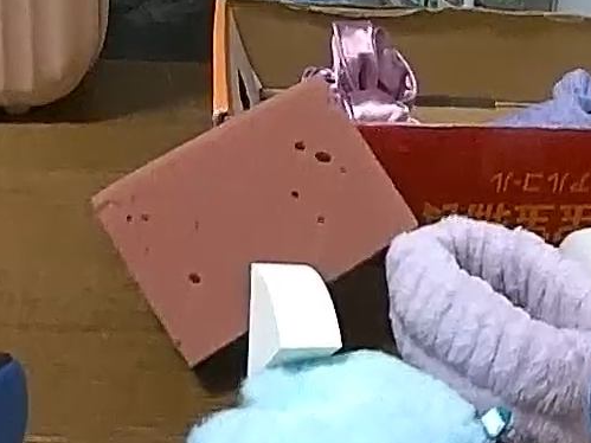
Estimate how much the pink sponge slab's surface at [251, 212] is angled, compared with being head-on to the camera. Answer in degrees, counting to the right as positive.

7

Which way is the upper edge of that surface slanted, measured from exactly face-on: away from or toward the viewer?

Away.

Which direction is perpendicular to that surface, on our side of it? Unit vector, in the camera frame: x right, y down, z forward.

(0.17, -0.20, -0.97)

